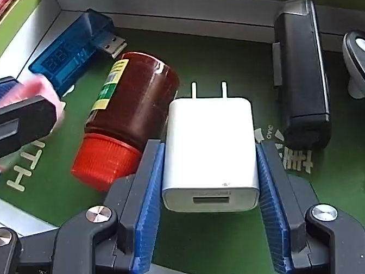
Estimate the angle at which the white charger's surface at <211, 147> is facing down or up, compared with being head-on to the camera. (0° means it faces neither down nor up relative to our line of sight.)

up by 32 degrees

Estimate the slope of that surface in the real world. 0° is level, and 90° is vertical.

9 degrees

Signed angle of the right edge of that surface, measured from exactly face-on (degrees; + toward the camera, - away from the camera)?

2

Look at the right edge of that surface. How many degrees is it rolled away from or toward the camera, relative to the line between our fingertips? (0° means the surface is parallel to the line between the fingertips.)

toward by 2 degrees

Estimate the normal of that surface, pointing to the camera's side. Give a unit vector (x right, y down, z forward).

(-0.09, -0.55, -0.83)

